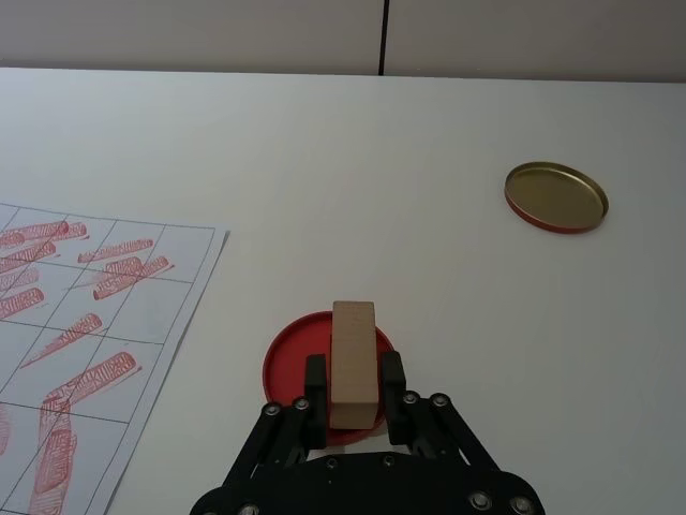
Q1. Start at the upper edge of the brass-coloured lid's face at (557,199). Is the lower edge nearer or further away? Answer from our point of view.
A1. nearer

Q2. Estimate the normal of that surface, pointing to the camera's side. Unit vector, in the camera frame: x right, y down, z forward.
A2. x=0.00, y=-0.58, z=-0.81

